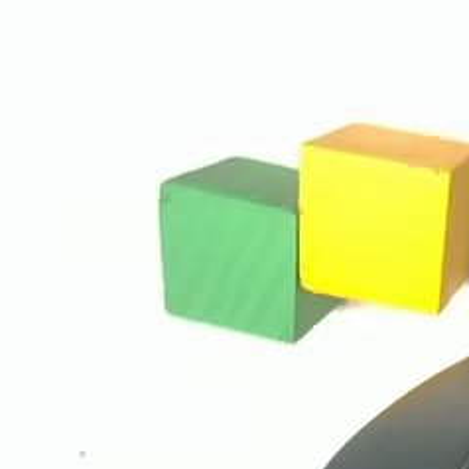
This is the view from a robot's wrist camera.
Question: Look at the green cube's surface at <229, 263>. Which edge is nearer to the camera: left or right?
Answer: Right.

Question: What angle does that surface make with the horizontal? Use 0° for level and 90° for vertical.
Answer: 2 degrees.

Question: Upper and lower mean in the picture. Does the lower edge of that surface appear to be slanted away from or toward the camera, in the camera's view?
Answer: Away.

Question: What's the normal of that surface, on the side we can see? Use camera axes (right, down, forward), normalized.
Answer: x=-0.50, y=0.28, z=-0.82

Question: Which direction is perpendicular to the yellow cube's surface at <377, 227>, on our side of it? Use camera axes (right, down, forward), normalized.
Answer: x=-0.48, y=0.27, z=-0.83

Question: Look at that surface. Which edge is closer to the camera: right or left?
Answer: Right.

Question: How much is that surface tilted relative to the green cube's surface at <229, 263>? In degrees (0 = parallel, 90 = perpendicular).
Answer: 1 degree.

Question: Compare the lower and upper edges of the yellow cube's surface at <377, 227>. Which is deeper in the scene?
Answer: Lower.

